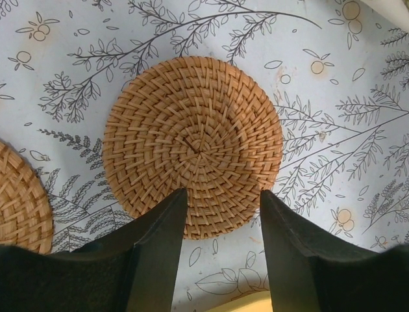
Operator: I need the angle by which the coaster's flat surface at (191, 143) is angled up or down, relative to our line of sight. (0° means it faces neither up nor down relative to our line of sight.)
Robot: Down by 3°
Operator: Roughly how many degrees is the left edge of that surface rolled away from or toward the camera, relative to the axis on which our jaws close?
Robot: Toward the camera by 11°
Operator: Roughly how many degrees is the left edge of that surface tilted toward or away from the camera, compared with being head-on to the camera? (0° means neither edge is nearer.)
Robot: Toward the camera by 4°
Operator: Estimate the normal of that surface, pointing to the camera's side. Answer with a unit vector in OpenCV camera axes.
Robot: [0.11, 0.10, -0.99]
